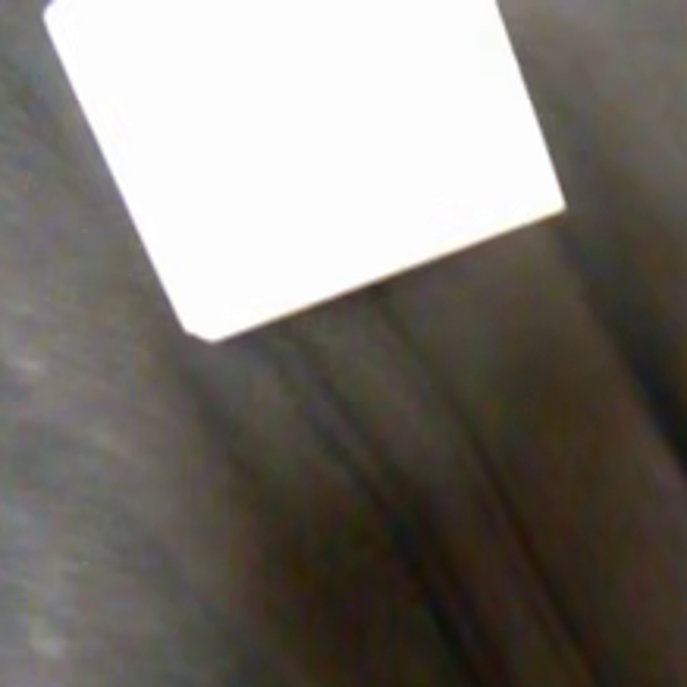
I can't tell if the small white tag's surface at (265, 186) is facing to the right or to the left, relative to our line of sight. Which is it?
Left
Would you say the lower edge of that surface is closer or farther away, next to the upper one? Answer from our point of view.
Closer
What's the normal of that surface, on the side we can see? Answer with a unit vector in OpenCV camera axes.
x=-0.43, y=-0.08, z=-0.90
